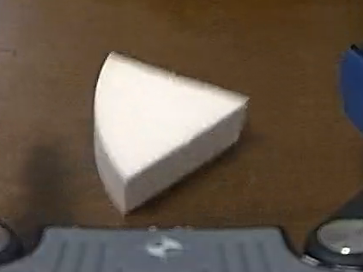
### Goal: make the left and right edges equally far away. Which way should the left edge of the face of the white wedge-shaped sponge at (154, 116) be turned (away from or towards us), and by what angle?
turn it away from us by 4°

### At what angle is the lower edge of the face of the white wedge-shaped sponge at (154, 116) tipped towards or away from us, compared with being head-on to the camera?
towards by 36°

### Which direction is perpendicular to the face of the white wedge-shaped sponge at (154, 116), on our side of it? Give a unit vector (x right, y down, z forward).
[0.08, -0.57, -0.82]

